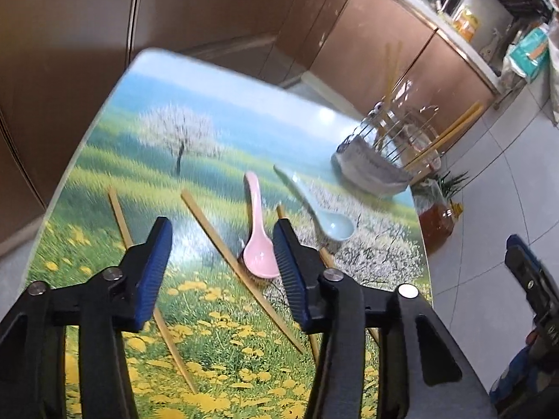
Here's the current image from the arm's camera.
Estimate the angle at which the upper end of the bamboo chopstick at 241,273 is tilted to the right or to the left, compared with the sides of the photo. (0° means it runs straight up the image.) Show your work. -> Ends: upper 182,190; lower 303,351
Result: To the left by 37°
